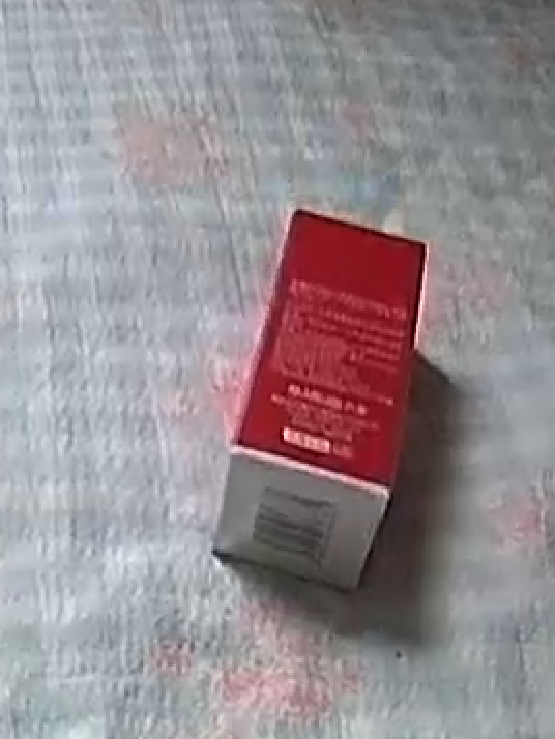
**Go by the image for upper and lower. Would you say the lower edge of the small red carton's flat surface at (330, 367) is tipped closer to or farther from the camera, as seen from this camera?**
Closer.

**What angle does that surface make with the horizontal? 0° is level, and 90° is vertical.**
2°.

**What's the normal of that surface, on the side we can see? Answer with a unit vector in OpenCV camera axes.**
(0.17, -0.70, -0.69)

